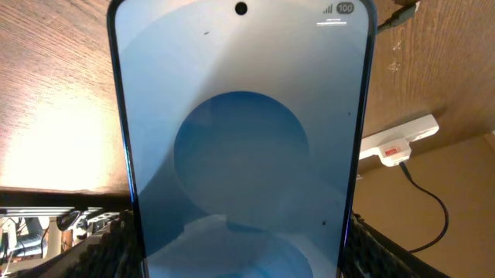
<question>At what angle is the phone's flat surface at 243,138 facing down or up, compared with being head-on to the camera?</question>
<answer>17° down</answer>
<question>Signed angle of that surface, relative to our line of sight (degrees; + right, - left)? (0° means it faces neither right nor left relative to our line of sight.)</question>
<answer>-1</answer>
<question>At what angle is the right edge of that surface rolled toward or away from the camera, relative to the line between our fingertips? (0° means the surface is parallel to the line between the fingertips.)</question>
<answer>0°</answer>
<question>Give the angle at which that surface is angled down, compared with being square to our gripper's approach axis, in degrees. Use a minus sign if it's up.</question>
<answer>-9</answer>
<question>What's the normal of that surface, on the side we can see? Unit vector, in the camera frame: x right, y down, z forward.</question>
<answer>x=0.00, y=0.29, z=-0.96</answer>
